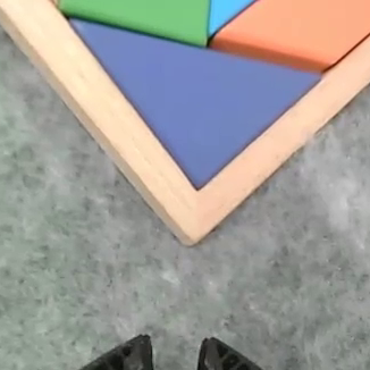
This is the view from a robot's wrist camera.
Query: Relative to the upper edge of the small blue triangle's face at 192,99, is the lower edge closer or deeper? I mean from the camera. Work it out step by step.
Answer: Normal (right, down, forward): (0.38, -0.14, -0.91)
Result: closer
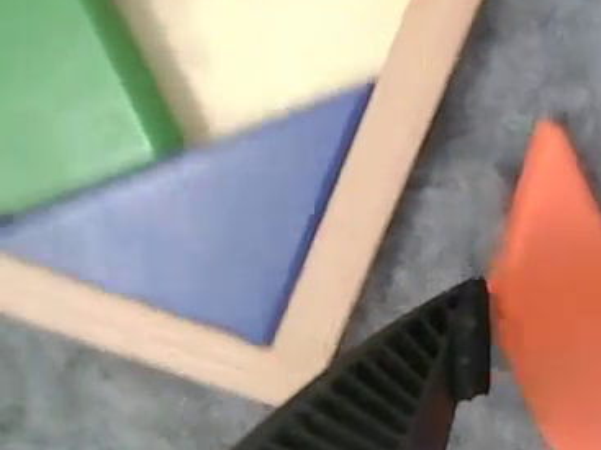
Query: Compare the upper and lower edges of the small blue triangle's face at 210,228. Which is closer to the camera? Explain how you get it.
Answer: Normal (right, down, forward): (-0.24, 0.21, -0.95)
Result: upper
